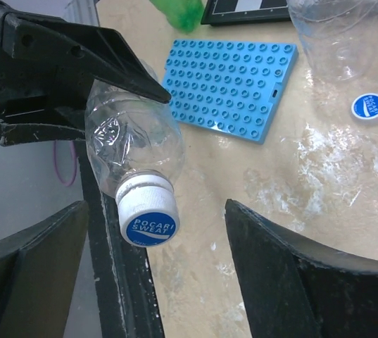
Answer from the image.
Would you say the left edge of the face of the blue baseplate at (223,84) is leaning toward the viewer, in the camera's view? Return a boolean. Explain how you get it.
Normal (right, down, forward): (-0.48, -0.19, -0.86)
Result: false
